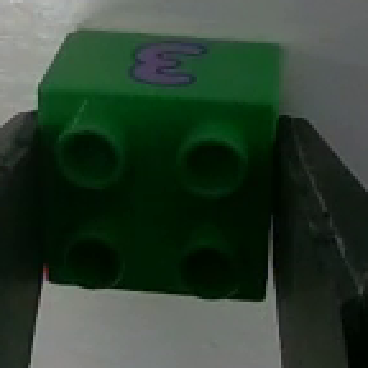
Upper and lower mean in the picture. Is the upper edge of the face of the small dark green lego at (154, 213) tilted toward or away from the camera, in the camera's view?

Toward.

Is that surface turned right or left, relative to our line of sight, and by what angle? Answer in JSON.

{"direction": "left", "degrees": 8}

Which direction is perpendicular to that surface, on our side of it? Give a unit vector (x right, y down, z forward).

[-0.09, 0.48, -0.87]

